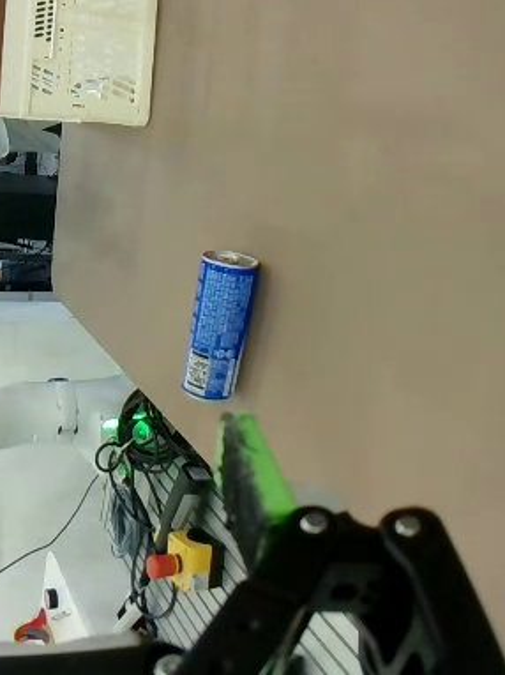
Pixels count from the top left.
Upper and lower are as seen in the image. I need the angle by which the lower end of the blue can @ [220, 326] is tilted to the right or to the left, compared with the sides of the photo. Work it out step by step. Ends: lower [206, 401]; upper [232, 252]
Result: To the left by 10°
